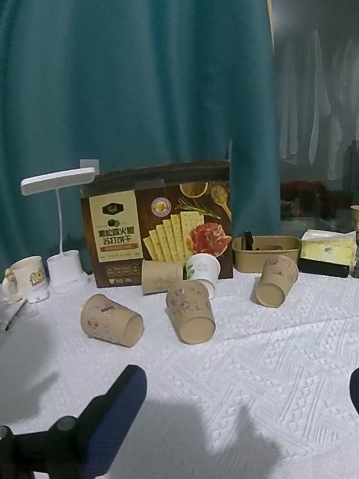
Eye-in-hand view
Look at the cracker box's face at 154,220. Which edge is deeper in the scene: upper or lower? lower
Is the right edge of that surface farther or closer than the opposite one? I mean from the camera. closer
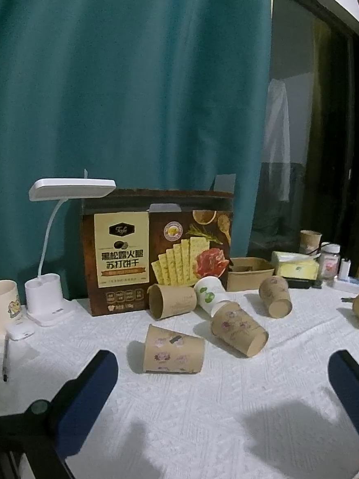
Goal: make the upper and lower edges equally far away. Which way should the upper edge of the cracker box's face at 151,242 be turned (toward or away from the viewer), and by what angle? turn it away from the viewer by 12 degrees
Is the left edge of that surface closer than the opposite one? yes
